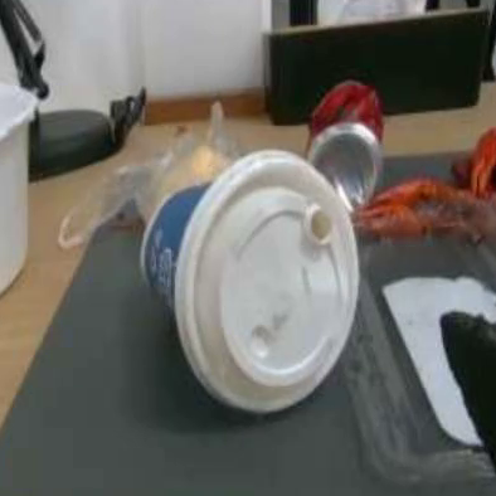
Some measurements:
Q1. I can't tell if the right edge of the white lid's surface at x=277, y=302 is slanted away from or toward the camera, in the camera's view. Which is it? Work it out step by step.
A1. Normal (right, down, forward): x=0.42, y=0.07, z=-0.90
Result: away

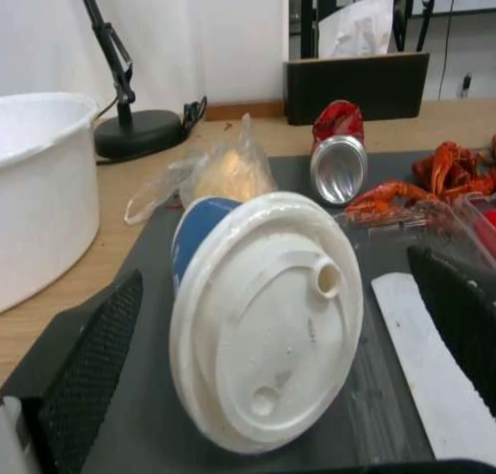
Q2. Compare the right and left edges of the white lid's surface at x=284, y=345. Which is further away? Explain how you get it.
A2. Normal (right, down, forward): x=0.33, y=0.20, z=-0.92
Result: right

